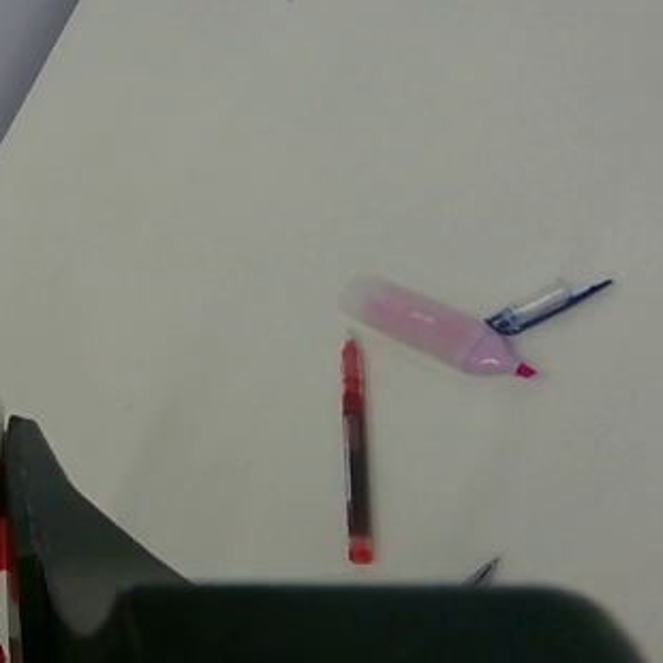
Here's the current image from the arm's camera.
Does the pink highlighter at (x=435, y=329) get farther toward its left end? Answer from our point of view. yes
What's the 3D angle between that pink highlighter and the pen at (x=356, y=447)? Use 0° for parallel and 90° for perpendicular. 49°
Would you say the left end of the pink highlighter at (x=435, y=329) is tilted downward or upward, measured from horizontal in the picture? upward
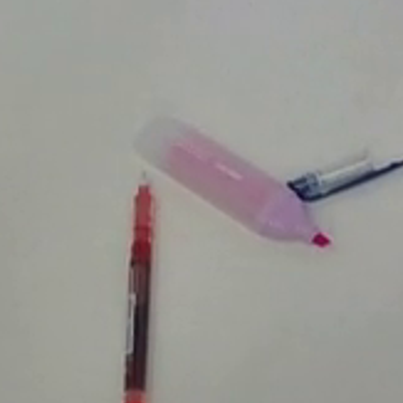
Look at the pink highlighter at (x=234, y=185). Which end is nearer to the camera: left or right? the right end
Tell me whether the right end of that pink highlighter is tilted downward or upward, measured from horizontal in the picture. downward
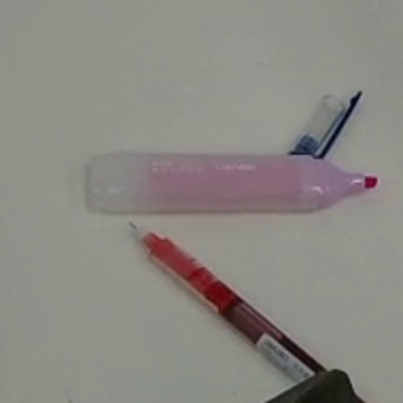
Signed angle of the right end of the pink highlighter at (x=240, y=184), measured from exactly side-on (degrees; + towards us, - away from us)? -4
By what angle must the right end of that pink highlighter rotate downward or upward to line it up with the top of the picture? turn it upward by 1°
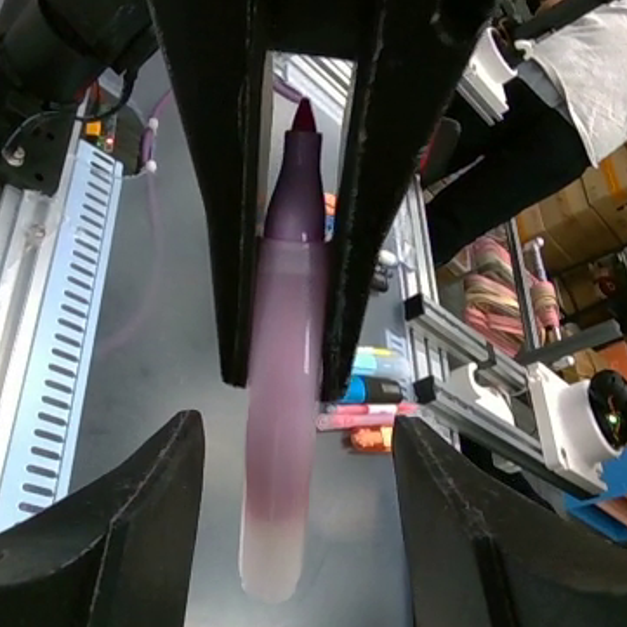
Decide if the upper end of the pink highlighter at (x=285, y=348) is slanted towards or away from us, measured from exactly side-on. towards us
